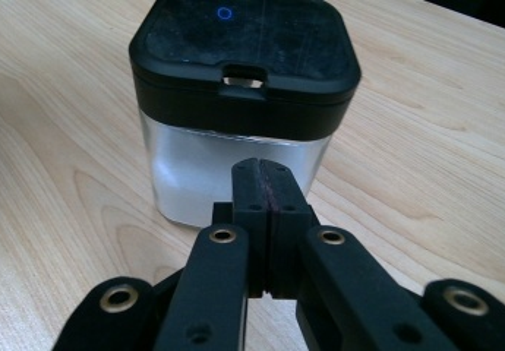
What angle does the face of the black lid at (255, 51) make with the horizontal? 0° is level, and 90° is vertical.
3 degrees.
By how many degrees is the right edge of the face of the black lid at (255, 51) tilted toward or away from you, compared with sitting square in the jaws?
Away by 5 degrees.
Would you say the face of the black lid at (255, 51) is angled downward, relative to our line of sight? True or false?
False.
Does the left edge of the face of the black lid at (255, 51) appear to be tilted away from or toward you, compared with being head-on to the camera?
Toward.
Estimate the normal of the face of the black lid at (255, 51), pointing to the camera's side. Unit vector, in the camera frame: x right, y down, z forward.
x=0.14, y=-0.61, z=-0.78
